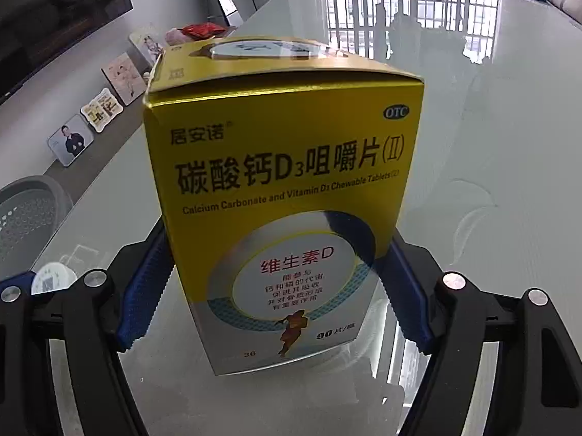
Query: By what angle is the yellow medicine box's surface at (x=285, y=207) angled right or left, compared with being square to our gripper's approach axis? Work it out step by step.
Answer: Normal (right, down, forward): (0.29, 0.62, -0.73)
Fingers: (-0.05, -0.48, 0.88)
Result: Right by 14 degrees.
